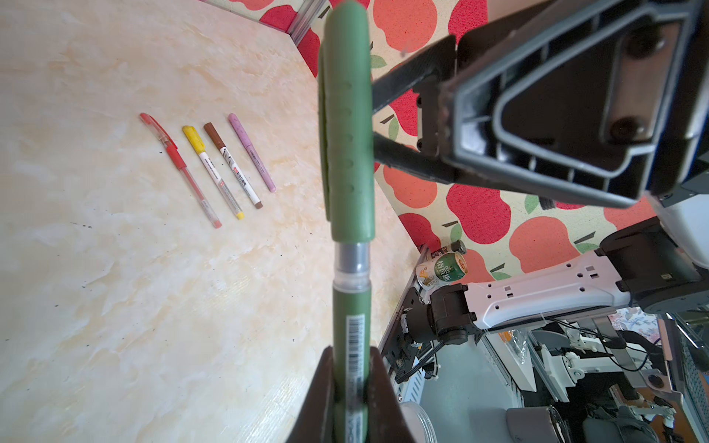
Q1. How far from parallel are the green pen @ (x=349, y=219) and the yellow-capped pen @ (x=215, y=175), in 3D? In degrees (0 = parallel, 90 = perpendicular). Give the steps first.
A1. Ends: upper (x=341, y=0); lower (x=356, y=442)
Axis, lower to upper (right, down, forward): [-0.03, -0.99, -0.15]
Other ends: upper (x=186, y=125); lower (x=241, y=219)
Other axis, lower to upper: [-0.52, -0.85, -0.06]
Result: 30°.

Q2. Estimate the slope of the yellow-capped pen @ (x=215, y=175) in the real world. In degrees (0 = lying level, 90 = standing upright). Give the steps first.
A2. Ends: upper (x=186, y=125); lower (x=241, y=219)
Axis, lower to upper (right, down, forward): [-0.52, -0.85, -0.06]
Up: [0.71, -0.43, -0.56]
Result: 2°.

